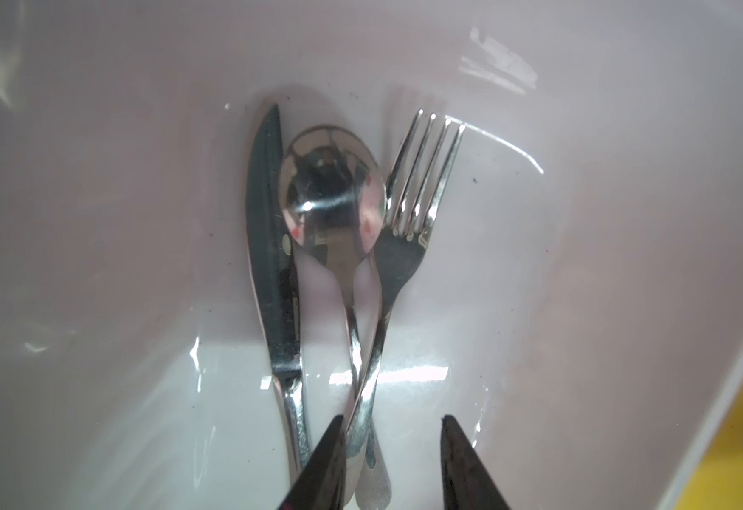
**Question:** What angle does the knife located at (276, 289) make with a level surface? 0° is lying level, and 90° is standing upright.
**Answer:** 2°

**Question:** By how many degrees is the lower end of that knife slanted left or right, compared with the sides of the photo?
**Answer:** right by 7°

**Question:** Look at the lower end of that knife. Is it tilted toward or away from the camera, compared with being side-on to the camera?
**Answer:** away

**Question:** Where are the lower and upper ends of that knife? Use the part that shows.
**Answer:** (301, 480) and (252, 102)

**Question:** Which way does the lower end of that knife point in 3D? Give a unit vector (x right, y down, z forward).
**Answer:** [0.02, 0.96, 0.28]

